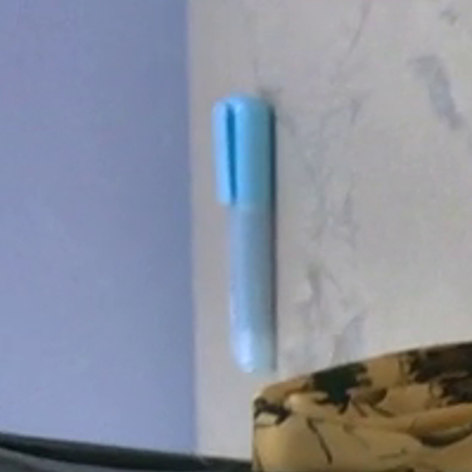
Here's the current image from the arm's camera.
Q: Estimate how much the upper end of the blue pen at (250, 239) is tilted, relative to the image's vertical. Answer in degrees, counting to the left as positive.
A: 3
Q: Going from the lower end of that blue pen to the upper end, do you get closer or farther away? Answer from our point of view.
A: Closer.
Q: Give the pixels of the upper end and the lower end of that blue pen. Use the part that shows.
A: (242, 96) and (257, 373)
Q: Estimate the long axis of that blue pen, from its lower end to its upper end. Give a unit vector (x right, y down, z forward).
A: [0.02, -0.97, -0.24]
